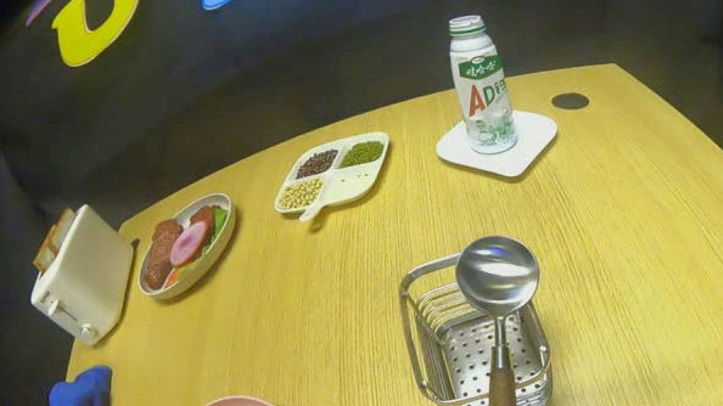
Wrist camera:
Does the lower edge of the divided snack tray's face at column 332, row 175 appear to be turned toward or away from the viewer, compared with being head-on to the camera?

Toward the viewer.

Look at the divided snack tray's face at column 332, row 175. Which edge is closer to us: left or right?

The right edge.

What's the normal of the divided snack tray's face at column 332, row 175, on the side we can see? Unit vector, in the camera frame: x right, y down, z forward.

(-0.38, -0.73, -0.57)

